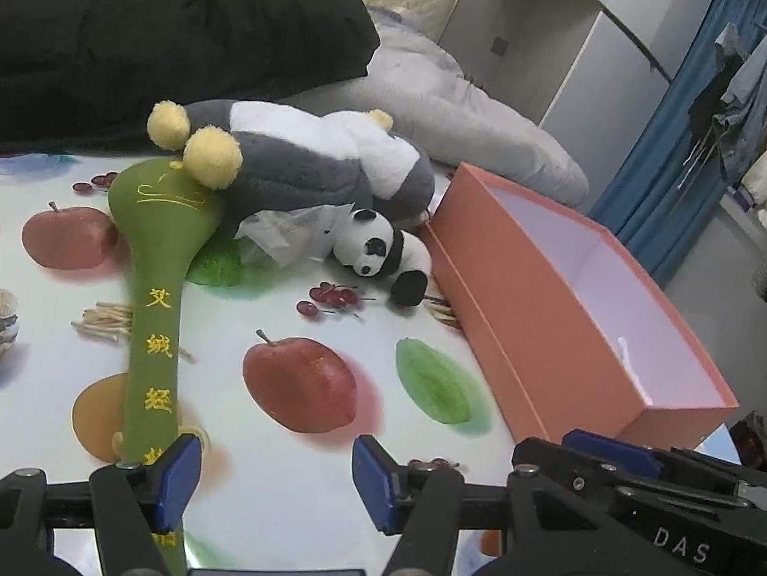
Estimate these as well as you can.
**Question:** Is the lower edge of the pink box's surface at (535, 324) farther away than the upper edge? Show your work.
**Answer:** Normal (right, down, forward): [-0.85, -0.18, -0.50]
Result: no

